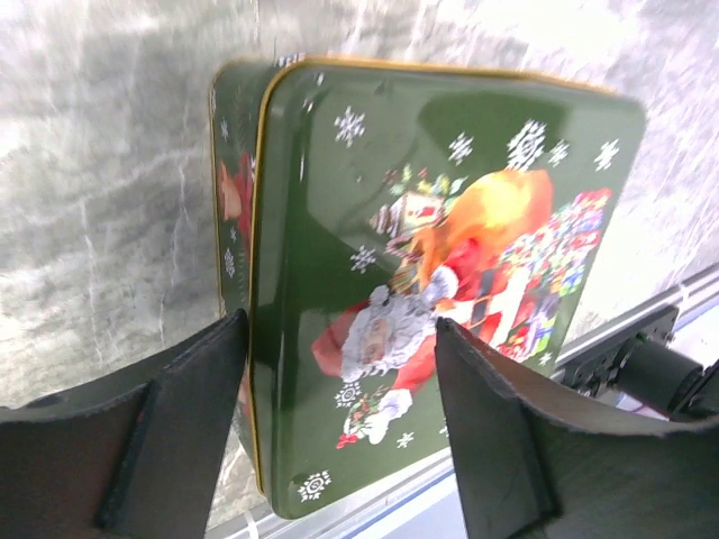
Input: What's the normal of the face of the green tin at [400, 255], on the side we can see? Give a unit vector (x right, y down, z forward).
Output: [0.52, 0.42, -0.74]
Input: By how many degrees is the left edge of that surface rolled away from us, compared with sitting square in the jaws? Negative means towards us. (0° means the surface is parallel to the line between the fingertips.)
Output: -32
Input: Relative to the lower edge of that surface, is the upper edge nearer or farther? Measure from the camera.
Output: nearer
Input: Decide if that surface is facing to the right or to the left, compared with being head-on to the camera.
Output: right
